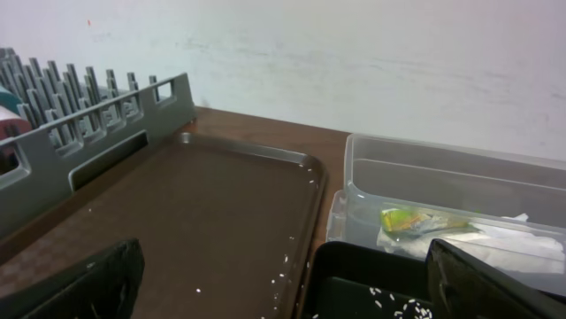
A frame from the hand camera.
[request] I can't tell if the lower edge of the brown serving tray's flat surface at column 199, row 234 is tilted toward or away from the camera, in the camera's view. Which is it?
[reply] toward
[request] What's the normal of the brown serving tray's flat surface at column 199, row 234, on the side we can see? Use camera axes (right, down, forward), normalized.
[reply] (0.06, -0.86, -0.51)
